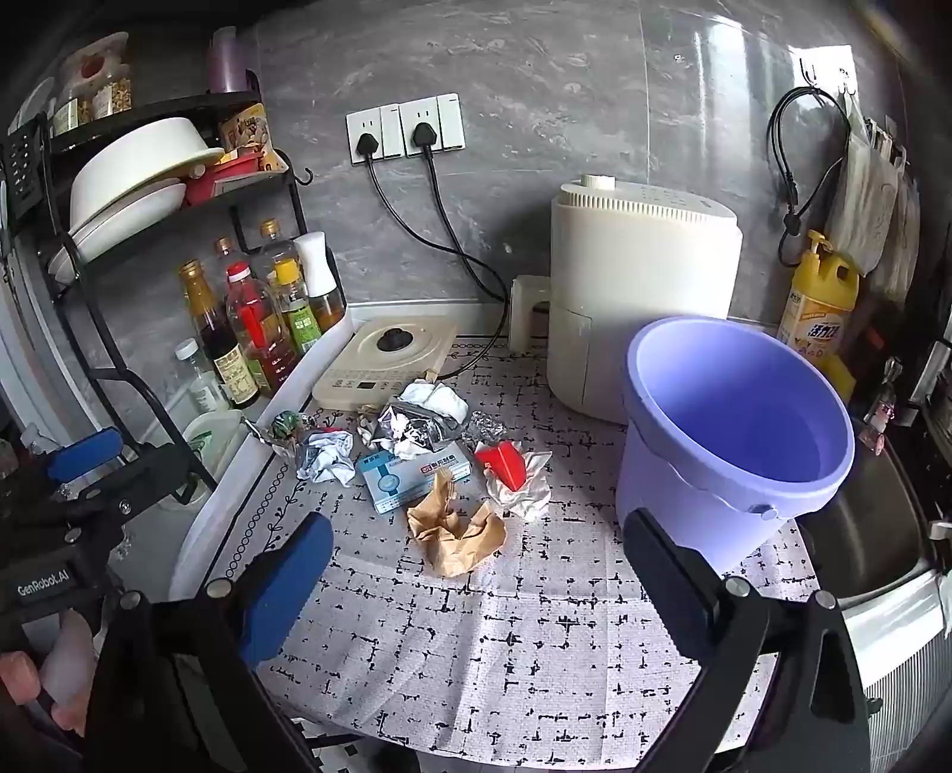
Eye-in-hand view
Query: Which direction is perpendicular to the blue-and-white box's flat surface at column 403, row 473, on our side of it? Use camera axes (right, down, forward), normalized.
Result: (-0.09, -0.78, -0.62)
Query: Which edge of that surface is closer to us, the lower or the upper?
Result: Lower
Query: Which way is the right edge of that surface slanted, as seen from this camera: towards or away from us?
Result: Towards
